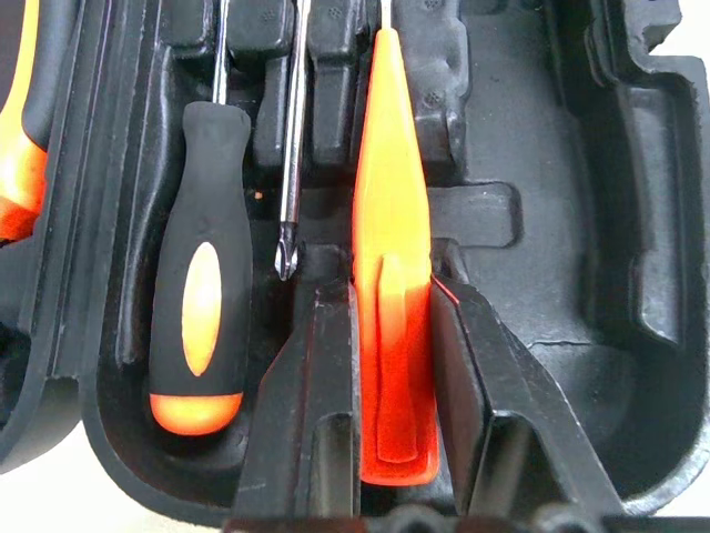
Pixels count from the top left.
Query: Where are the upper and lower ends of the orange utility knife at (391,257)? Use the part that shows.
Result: (384,26) and (396,484)
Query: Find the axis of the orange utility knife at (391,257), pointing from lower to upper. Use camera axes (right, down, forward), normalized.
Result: x=-0.01, y=-0.98, z=0.21
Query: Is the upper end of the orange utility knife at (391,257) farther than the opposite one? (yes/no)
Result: yes
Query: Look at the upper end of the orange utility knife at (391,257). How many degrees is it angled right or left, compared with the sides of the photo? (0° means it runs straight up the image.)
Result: left by 1 deg
